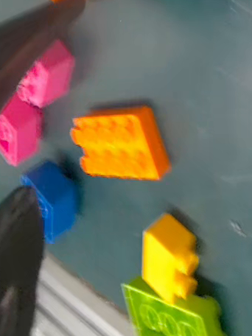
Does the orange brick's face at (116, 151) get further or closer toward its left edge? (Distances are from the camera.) Further
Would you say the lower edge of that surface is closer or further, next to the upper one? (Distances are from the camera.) Further
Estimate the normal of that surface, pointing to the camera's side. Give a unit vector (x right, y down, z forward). x=-0.74, y=0.45, z=-0.51
